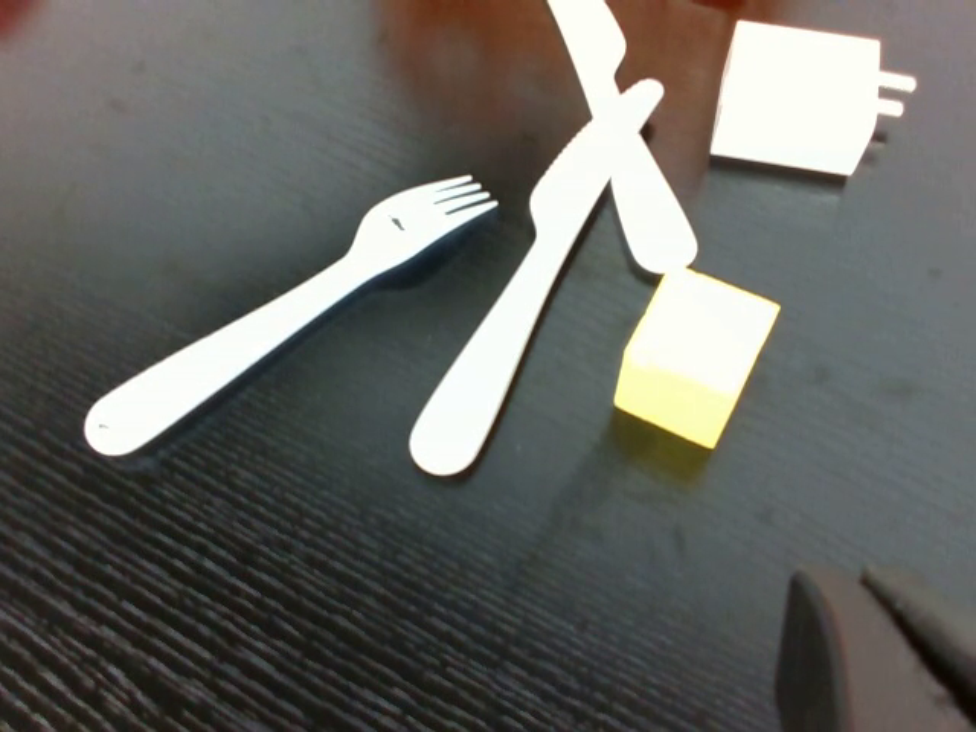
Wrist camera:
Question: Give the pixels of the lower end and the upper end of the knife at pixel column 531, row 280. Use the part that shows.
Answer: column 435, row 476 and column 633, row 69

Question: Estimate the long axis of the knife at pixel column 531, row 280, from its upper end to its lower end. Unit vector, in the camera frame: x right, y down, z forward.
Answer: (-0.39, 0.81, -0.44)

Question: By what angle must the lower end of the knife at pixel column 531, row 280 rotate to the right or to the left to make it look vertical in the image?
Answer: turn it right by 26 degrees

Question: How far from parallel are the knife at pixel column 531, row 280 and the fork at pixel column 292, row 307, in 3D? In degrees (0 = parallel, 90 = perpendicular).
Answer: 27 degrees

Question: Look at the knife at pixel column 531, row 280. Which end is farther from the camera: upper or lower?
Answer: upper

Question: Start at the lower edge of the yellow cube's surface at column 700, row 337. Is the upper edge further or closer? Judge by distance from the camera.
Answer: further

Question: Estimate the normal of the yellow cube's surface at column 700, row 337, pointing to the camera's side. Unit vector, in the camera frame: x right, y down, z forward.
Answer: (-0.04, -0.43, -0.90)

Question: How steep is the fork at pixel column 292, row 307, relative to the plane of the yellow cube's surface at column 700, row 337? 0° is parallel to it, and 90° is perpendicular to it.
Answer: 0 degrees

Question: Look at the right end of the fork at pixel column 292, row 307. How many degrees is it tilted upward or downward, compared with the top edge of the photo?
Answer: up by 36 degrees

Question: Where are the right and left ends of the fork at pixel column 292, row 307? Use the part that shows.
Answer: column 477, row 172 and column 94, row 450

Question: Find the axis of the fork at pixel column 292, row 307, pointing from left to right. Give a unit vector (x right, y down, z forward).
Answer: (0.76, -0.60, 0.25)

